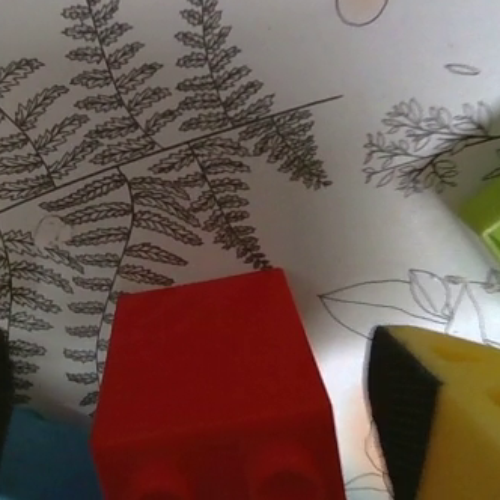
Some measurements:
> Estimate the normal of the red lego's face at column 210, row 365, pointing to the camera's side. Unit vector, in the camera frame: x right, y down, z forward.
(-0.12, -0.89, -0.43)
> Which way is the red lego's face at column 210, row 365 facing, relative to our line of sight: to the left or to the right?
Left
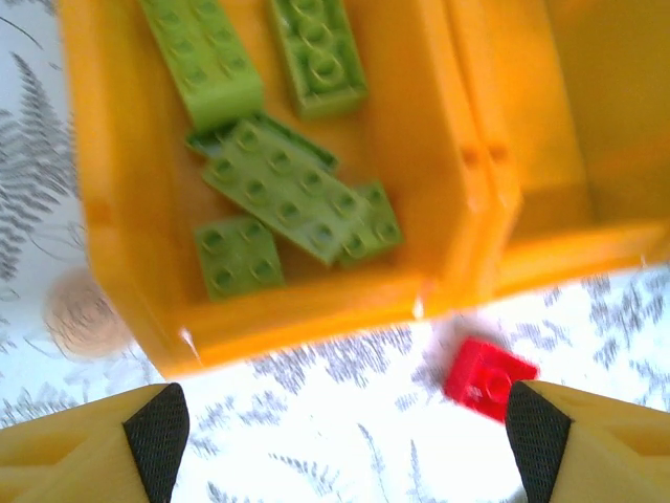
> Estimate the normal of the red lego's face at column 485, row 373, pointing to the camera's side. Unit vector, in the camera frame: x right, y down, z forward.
(0.17, -0.08, -0.98)
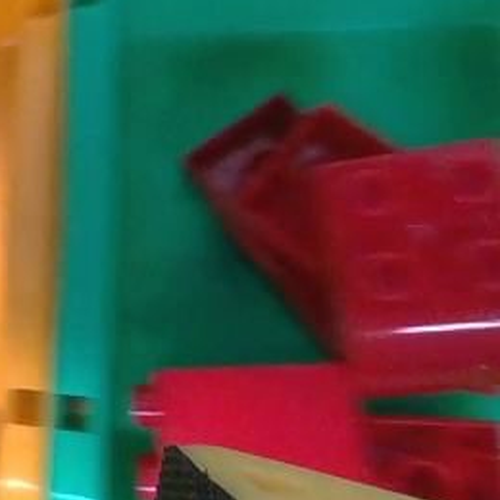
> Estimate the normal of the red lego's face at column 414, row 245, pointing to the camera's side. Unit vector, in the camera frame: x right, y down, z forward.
(0.00, -0.05, -1.00)
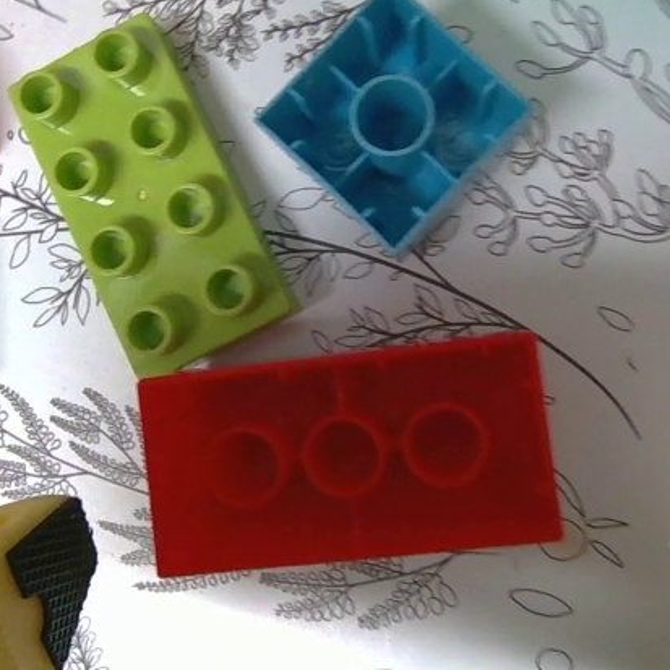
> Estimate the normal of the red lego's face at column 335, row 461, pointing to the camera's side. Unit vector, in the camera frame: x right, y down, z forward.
(-0.15, 0.02, -0.99)
